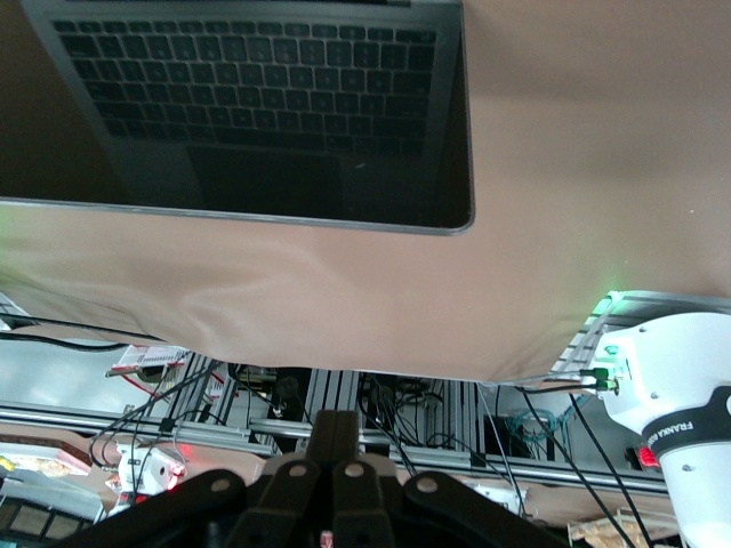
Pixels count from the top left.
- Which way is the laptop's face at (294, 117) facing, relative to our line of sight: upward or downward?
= up
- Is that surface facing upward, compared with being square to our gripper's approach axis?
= yes
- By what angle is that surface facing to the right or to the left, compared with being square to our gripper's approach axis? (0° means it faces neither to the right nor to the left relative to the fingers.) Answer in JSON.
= {"direction": "left", "degrees": 3}
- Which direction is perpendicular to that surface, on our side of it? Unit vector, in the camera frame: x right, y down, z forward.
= x=-0.04, y=-0.62, z=-0.78
